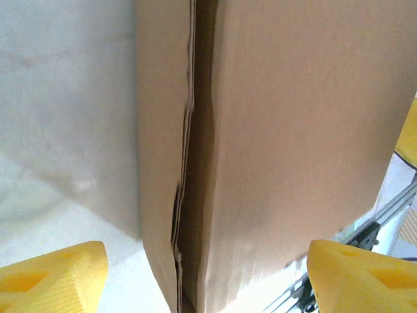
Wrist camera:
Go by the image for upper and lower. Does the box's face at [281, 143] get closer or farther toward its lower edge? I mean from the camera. farther
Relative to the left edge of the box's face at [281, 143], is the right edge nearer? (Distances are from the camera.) nope
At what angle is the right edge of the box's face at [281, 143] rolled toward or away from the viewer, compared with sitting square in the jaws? 36° away
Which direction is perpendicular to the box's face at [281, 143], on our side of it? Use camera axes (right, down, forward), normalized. [0.60, 0.32, -0.73]
